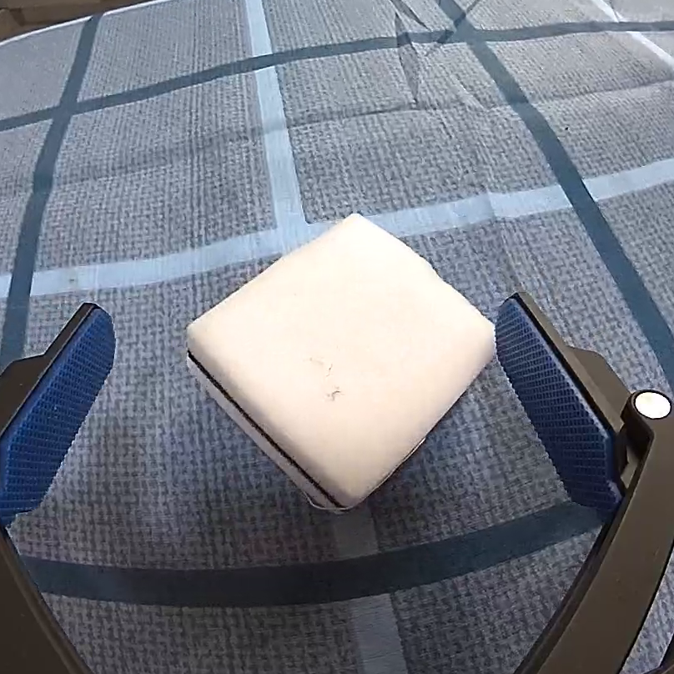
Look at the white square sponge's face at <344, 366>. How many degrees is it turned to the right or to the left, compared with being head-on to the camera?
To the right by 1 deg.
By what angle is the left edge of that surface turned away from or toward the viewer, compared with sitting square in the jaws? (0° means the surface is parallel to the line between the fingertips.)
Away from the viewer by 4 deg.
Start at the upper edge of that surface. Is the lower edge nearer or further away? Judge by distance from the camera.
Nearer.
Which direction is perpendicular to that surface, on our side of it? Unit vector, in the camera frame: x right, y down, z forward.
(0.01, -0.38, -0.93)
